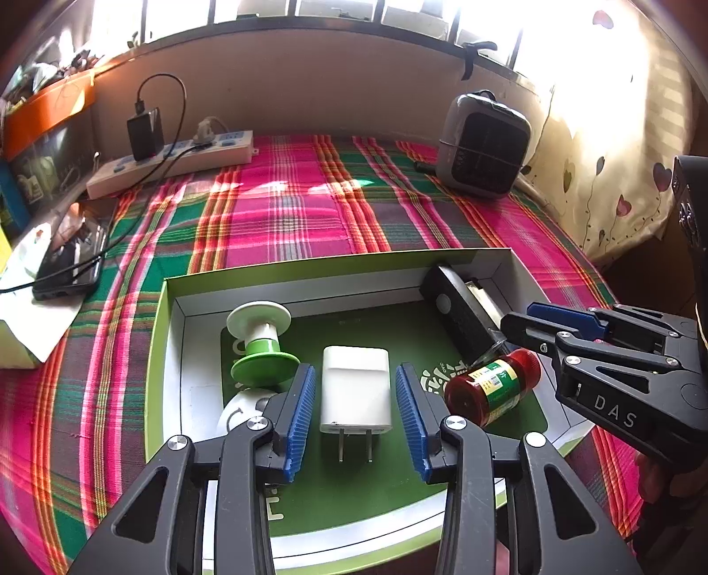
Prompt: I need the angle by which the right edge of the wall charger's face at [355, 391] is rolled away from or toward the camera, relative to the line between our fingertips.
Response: 6° away

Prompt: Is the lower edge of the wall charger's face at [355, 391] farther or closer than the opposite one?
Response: closer

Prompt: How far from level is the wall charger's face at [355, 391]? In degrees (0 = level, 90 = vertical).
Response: 2°

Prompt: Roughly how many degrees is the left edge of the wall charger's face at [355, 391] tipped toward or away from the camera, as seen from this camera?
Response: 8° toward

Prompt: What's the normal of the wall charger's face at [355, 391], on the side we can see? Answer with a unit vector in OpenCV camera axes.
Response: x=0.12, y=-0.64, z=-0.76

